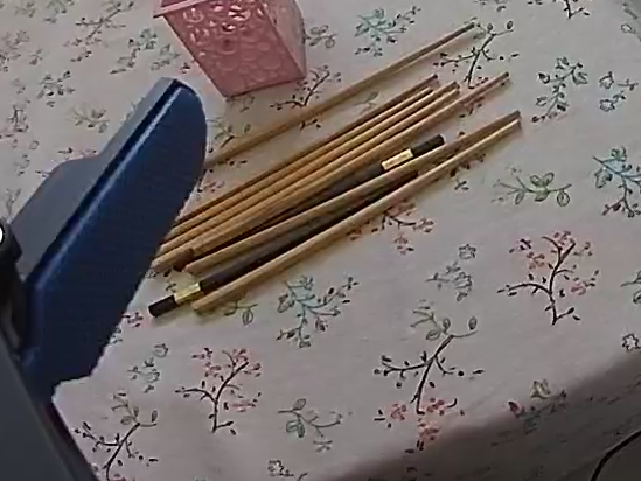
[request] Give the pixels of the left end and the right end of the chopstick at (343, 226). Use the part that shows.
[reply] (163, 326) and (519, 114)
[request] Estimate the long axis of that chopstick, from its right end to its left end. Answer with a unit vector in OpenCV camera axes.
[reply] [-0.84, 0.53, 0.09]
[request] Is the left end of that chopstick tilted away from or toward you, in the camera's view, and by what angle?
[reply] away from me by 3 degrees
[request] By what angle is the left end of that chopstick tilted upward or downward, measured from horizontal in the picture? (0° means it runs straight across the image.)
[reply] downward by 31 degrees
